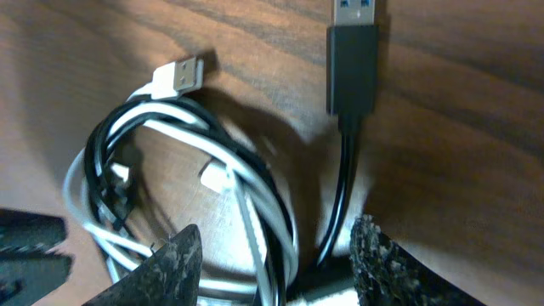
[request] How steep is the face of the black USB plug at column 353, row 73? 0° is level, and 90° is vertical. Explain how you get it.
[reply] Normal (right, down, forward): (-0.19, 0.20, -0.96)
Up: (-0.42, 0.19, -0.89)
Result: 14 degrees.
